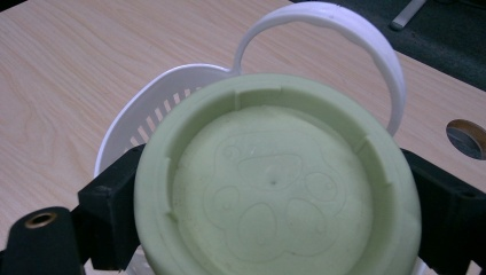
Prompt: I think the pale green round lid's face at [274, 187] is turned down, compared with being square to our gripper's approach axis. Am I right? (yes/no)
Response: no

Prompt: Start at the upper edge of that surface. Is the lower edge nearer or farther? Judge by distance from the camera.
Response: nearer

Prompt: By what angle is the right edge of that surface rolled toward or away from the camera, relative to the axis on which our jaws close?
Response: away by 1 degree

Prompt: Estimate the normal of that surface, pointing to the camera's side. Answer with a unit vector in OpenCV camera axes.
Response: x=0.02, y=-0.46, z=-0.89

